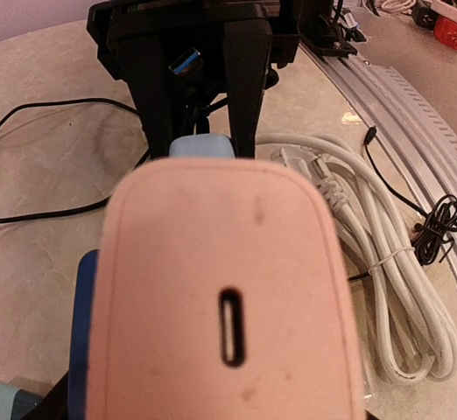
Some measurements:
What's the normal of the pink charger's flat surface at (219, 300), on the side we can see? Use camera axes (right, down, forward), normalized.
x=0.09, y=-0.52, z=-0.85

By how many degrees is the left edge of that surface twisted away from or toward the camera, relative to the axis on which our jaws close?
0°

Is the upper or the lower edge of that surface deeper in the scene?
the upper edge

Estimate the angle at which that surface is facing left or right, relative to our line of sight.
4° right

